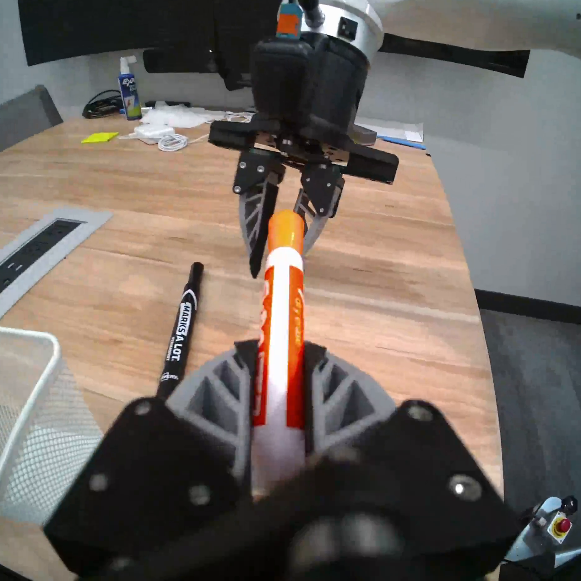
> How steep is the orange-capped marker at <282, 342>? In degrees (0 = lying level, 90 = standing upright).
8 degrees
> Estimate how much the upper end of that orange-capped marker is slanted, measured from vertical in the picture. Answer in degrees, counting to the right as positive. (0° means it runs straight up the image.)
2
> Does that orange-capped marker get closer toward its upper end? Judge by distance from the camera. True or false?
false
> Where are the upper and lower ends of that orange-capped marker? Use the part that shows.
<286, 210> and <277, 491>
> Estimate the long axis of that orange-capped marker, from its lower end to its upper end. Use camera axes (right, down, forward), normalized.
x=0.01, y=-0.79, z=0.62
